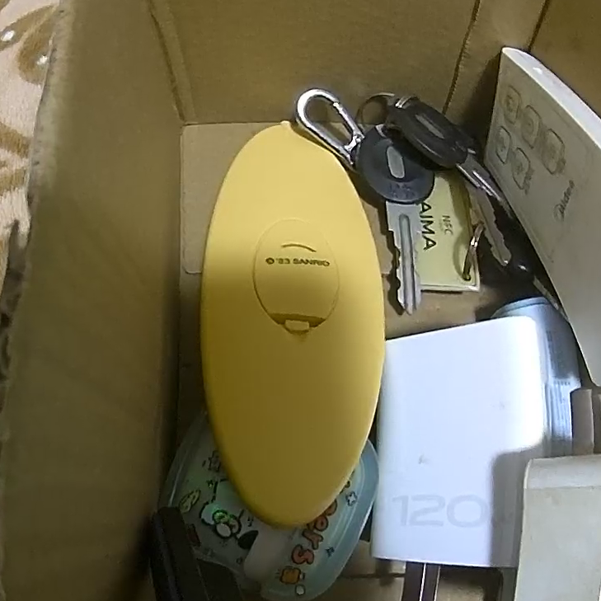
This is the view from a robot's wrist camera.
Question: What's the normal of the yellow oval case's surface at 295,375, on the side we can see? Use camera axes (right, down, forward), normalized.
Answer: x=0.09, y=-0.48, z=-0.87

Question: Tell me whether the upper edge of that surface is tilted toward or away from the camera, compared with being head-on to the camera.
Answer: away

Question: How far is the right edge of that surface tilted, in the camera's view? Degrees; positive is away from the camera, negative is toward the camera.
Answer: 6

